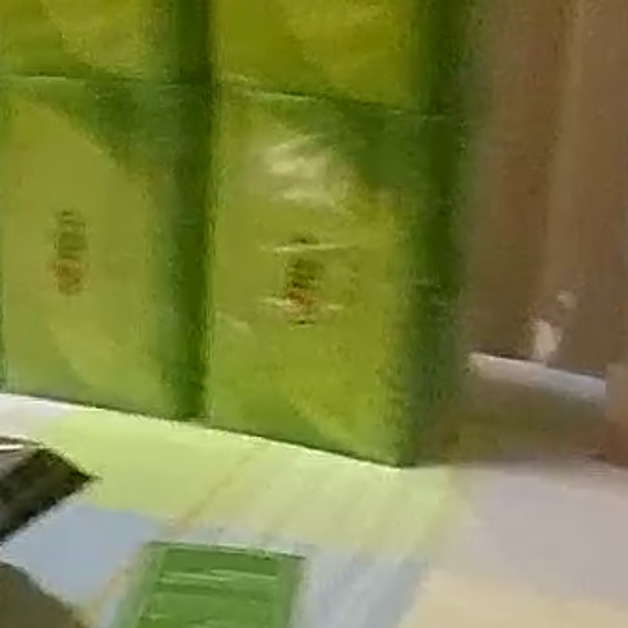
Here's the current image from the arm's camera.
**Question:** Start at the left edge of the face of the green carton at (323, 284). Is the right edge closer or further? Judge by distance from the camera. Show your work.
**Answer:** Normal (right, down, forward): x=-0.33, y=0.18, z=-0.93
Result: Closer

